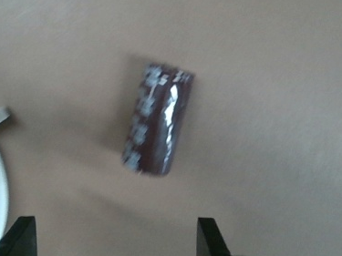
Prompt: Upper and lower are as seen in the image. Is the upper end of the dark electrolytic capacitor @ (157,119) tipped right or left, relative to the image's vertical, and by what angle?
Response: 12 degrees right

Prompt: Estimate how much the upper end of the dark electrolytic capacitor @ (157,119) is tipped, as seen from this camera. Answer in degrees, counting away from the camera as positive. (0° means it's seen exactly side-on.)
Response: -7

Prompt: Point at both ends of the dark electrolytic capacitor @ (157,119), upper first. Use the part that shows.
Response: (169,65) and (146,174)

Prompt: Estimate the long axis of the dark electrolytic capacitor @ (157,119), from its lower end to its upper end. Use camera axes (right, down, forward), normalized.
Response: (0.21, -0.97, -0.14)

